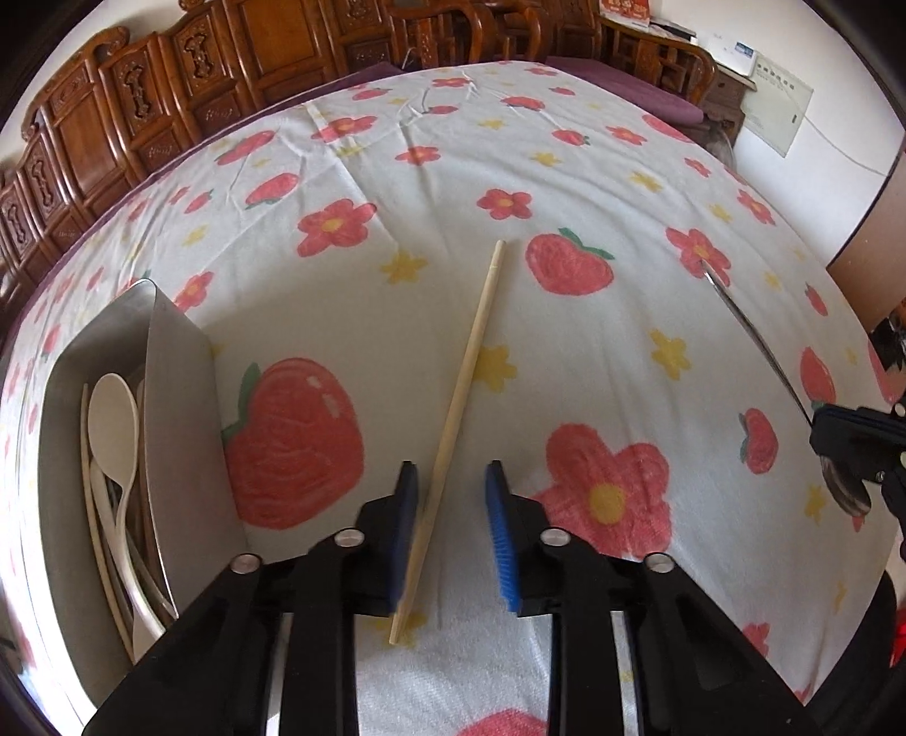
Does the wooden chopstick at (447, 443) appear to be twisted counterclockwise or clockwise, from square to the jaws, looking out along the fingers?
CW
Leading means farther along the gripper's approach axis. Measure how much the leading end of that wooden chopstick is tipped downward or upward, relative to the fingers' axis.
up by 51°
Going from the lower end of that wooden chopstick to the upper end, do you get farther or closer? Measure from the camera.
farther
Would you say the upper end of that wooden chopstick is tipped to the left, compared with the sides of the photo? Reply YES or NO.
NO
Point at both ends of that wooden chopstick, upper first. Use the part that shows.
(500, 240) and (393, 644)
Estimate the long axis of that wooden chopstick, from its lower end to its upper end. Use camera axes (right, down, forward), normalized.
(0.24, -0.87, 0.44)
